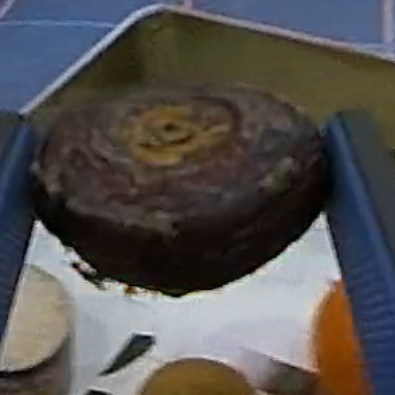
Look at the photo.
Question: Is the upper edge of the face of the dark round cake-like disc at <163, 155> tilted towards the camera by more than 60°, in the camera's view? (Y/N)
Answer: N

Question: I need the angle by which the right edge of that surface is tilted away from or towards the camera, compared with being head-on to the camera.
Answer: 6° towards the camera

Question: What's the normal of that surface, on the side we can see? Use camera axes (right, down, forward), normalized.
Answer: (-0.05, -0.68, -0.73)

